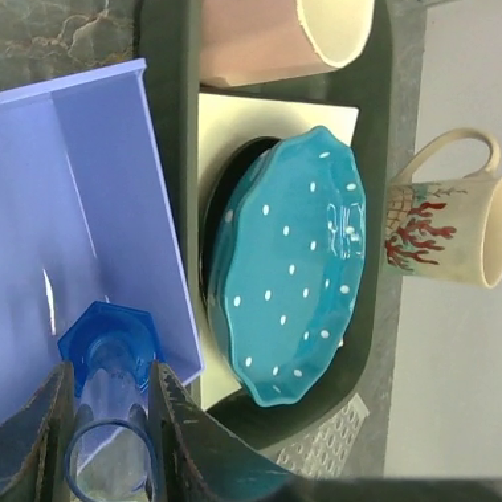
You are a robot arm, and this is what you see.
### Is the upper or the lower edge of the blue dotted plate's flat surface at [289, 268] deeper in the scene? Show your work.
Normal (right, down, forward): (0.84, 0.13, -0.53)
Result: lower

